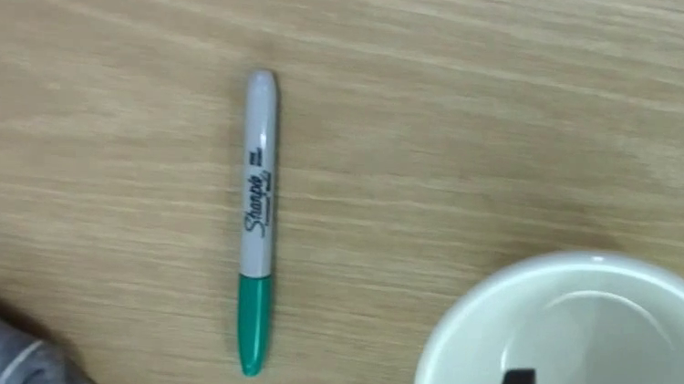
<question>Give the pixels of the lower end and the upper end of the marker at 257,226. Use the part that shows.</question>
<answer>251,376 and 264,70</answer>
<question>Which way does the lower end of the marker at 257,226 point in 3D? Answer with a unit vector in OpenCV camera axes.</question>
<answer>(-0.11, 0.97, 0.23)</answer>
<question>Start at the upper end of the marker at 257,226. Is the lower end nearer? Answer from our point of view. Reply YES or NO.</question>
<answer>NO</answer>
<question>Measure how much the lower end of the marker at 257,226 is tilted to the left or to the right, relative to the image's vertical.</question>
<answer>Left by 2°</answer>
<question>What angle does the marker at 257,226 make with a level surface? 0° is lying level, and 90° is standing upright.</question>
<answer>0°</answer>
